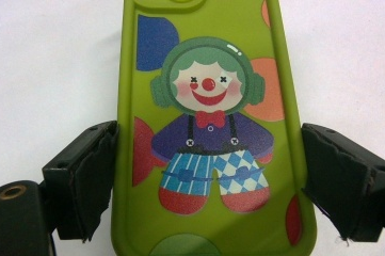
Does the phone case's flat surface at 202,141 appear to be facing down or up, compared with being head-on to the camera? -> Up.
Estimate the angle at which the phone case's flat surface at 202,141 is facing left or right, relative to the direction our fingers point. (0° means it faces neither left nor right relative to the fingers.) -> Right by 3 deg.
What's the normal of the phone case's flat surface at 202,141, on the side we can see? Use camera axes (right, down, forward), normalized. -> x=0.06, y=-0.27, z=-0.96
